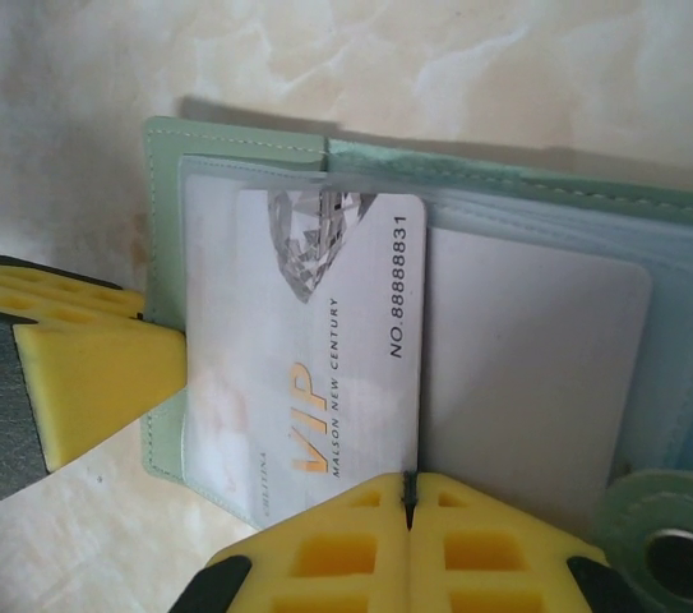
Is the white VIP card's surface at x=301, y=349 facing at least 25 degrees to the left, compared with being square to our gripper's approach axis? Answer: Yep
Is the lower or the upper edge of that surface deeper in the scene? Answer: Lower
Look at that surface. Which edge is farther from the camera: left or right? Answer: Left
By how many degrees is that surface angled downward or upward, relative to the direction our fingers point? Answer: 14 degrees up
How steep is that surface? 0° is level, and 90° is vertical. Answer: 2 degrees
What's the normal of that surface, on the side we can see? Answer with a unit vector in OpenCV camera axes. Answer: (-0.68, 0.16, -0.71)
